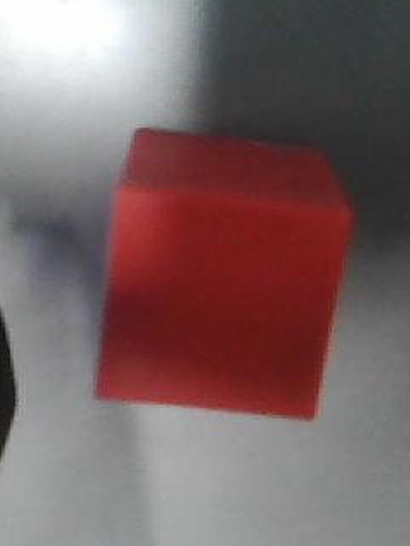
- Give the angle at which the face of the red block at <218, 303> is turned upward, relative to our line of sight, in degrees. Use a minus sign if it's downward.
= -24
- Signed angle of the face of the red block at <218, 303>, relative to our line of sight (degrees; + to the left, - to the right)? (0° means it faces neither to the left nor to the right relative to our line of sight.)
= 2
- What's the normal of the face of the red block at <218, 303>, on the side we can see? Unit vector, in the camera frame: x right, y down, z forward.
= [-0.05, 0.37, -0.93]
